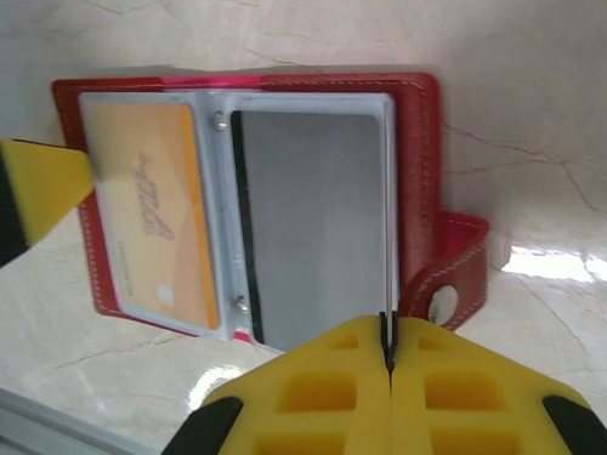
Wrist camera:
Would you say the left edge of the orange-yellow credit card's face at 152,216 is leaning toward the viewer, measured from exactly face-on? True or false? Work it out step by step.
Normal (right, down, forward): x=-0.55, y=0.33, z=-0.77
Result: False.

